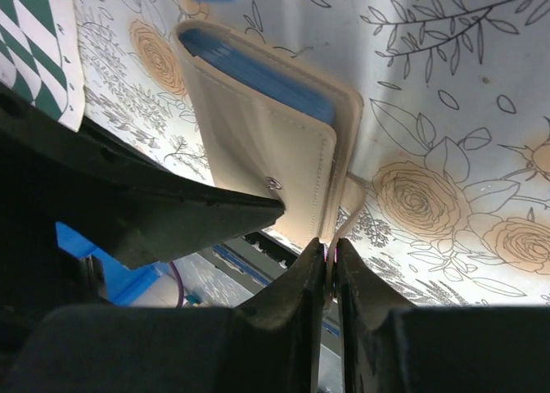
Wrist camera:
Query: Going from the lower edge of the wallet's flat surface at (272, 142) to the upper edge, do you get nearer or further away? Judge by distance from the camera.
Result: nearer
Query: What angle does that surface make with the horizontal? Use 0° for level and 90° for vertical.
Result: 4°
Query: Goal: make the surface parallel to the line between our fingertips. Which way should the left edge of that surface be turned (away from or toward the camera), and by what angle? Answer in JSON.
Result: {"turn": "toward", "degrees": 30}
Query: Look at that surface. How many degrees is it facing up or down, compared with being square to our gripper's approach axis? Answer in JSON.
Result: {"direction": "down", "degrees": 2}
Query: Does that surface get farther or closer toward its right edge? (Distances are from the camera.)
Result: closer
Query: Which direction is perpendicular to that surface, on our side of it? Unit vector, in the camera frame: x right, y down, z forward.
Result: (-0.58, 0.68, -0.45)
